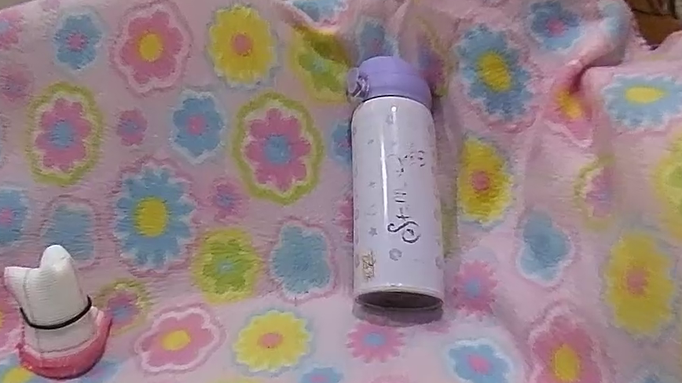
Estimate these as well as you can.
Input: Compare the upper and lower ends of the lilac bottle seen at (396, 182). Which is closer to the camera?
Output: Lower.
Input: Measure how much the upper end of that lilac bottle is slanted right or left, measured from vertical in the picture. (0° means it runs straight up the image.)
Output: 4 deg left.
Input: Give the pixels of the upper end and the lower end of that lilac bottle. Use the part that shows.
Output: (383, 56) and (401, 310)
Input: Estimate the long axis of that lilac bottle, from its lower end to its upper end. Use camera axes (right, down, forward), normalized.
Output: [-0.01, -0.91, 0.42]
